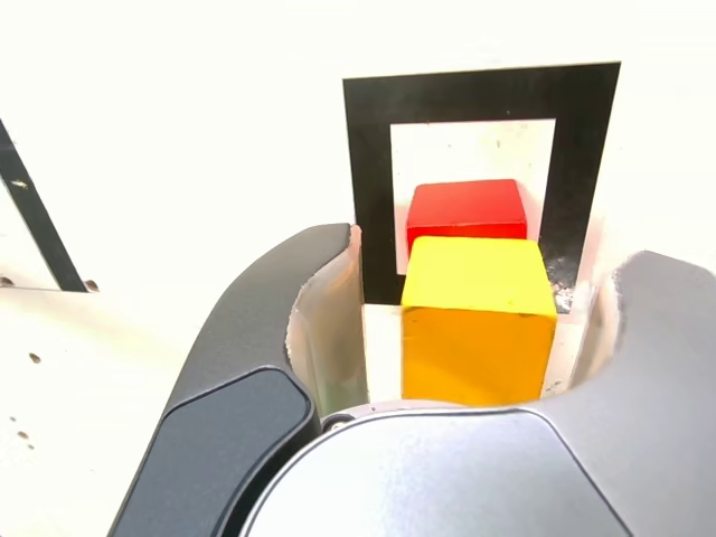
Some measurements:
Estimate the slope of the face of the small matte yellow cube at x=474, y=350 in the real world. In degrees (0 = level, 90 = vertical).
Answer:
3 degrees
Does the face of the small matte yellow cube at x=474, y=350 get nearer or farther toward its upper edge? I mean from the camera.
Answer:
nearer
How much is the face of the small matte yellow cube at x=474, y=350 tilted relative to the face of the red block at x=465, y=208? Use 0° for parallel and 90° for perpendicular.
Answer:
87 degrees
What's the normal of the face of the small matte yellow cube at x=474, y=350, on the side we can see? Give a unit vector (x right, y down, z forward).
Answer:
(-0.19, 0.48, -0.86)
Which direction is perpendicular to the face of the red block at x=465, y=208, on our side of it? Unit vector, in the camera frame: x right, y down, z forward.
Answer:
(-0.13, -0.85, -0.51)
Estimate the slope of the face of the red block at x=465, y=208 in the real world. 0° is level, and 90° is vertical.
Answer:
89 degrees
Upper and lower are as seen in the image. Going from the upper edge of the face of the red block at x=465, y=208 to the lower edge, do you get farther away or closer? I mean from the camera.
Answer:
closer
